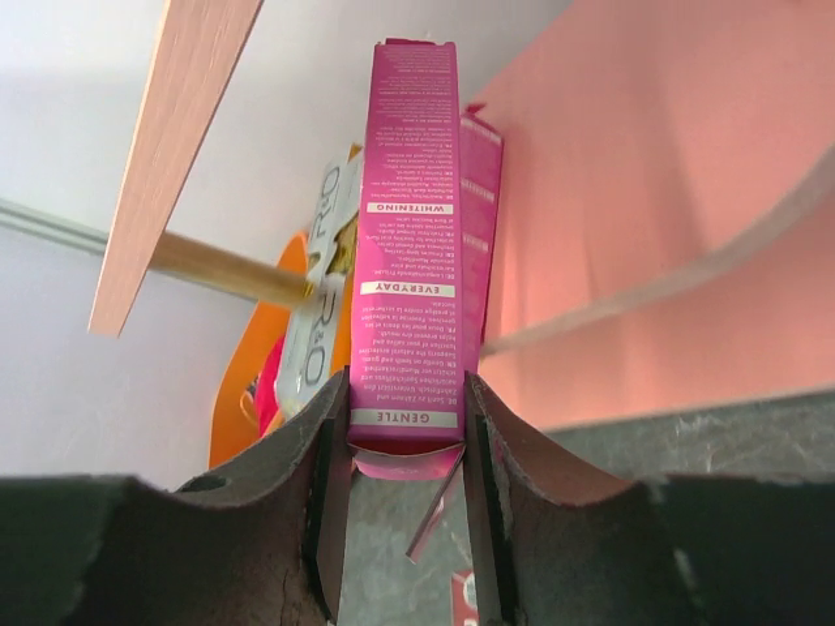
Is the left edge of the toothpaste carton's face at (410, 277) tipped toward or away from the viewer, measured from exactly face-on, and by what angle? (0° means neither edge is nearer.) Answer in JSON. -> {"direction": "toward", "degrees": 2}
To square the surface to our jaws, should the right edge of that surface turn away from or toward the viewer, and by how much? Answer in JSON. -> {"turn": "toward", "degrees": 2}
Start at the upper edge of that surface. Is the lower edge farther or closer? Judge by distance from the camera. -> closer
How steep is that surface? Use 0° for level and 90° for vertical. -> 58 degrees
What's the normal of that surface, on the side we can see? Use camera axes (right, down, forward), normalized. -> [0.04, -0.39, -0.92]
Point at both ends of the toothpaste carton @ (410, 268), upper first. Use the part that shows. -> (411, 41) and (409, 479)
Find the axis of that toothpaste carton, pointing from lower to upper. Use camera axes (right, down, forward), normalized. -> [0.00, -0.92, 0.39]
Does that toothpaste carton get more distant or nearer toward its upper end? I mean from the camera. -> more distant
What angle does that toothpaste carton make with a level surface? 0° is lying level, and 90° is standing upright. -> 3 degrees
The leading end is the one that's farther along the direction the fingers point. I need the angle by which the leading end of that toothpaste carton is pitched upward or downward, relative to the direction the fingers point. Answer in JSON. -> {"direction": "up", "degrees": 18}
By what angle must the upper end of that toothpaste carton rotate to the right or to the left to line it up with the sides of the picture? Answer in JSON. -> {"turn": "none", "degrees": 0}
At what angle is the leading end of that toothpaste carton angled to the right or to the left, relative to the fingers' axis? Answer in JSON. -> {"direction": "right", "degrees": 1}
